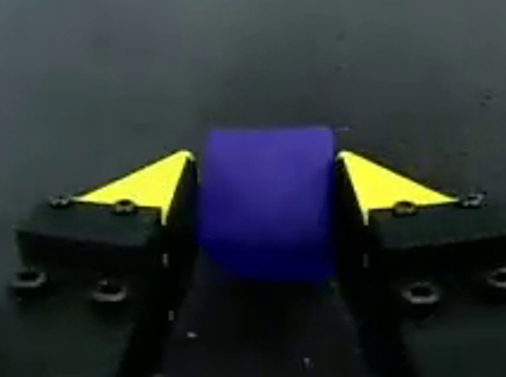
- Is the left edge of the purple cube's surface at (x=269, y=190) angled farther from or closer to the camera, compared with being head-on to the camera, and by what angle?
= 7° farther.
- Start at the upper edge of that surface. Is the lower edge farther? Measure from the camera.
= Nope.
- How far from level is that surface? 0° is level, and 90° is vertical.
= 9°.
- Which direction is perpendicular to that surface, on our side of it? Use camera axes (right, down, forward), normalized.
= [-0.15, -0.31, -0.94]
